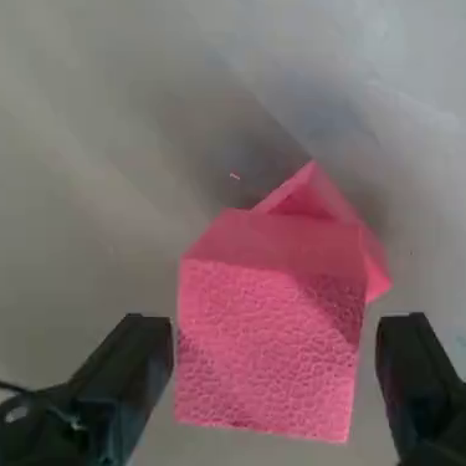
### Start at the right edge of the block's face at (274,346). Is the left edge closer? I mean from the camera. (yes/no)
no

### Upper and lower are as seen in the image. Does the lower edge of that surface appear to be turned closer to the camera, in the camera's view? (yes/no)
no

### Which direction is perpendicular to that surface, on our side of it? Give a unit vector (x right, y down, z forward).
x=-0.23, y=0.27, z=-0.93

